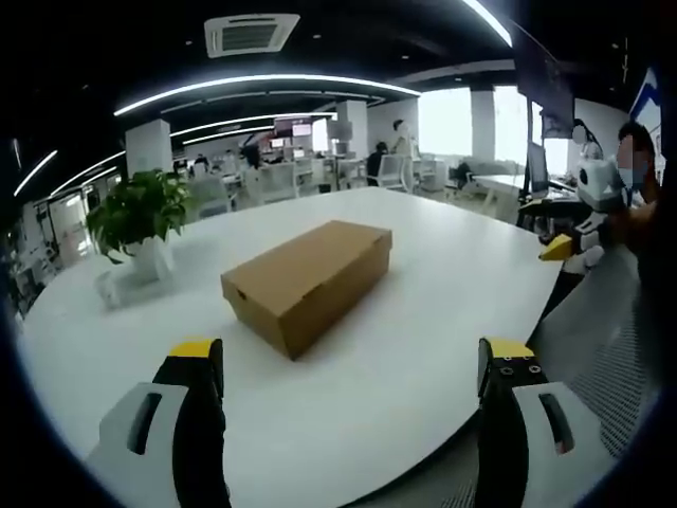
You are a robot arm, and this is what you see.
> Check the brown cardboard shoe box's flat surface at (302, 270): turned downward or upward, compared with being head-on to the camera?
up
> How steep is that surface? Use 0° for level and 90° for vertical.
0 deg
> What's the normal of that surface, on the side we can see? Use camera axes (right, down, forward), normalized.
(-0.06, -0.89, -0.46)
